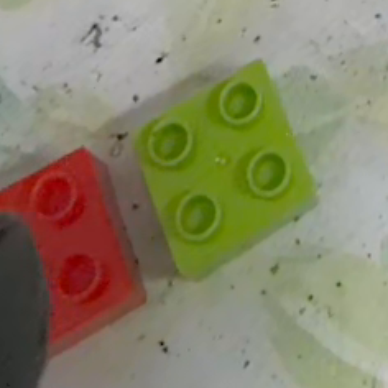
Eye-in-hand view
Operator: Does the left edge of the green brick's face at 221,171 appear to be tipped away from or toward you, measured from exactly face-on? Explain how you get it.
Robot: Normal (right, down, forward): [-0.18, -0.07, -0.98]
Result: Away
